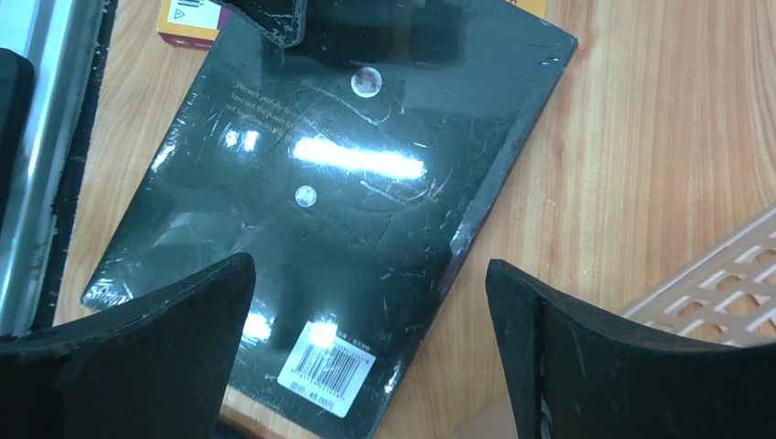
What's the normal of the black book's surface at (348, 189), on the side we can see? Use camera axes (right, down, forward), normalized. [-0.01, -0.03, -1.00]
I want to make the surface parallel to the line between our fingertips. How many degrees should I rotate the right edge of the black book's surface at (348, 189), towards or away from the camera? 0 deg
